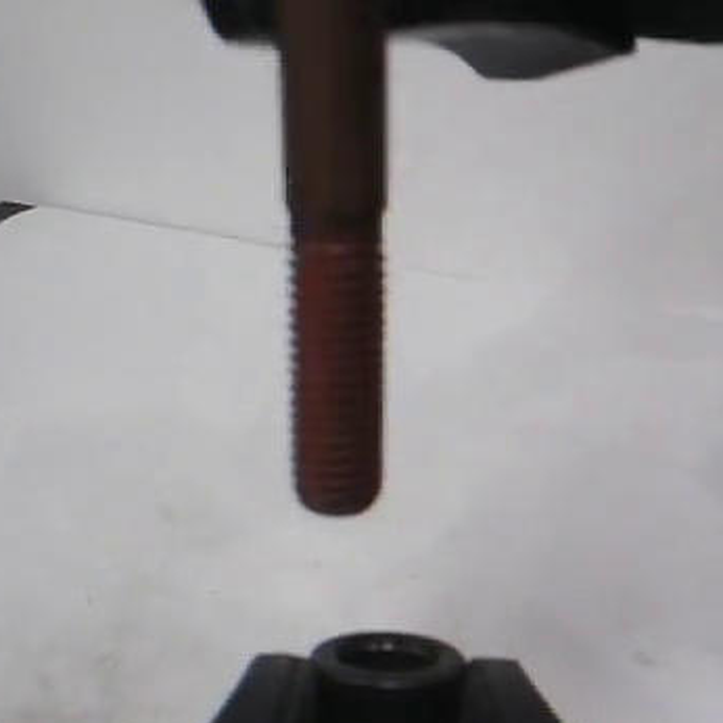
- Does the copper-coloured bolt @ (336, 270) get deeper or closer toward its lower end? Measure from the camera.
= deeper
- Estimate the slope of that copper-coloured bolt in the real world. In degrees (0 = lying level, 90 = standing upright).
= 75°
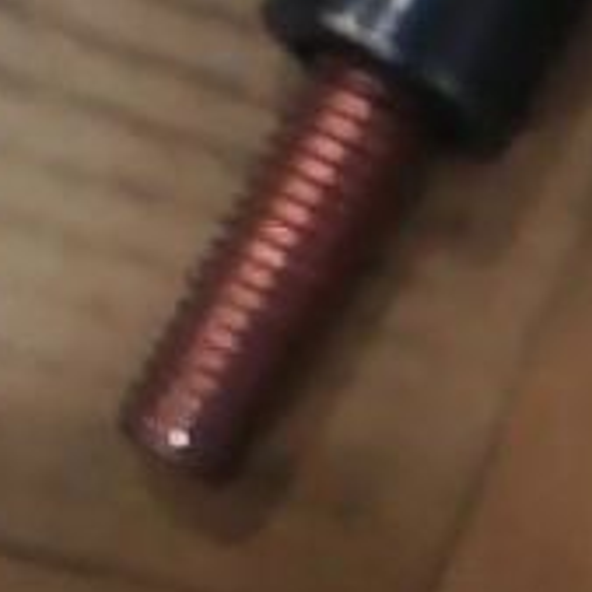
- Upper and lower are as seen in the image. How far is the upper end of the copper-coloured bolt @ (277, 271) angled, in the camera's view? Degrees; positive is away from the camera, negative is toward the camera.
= 1
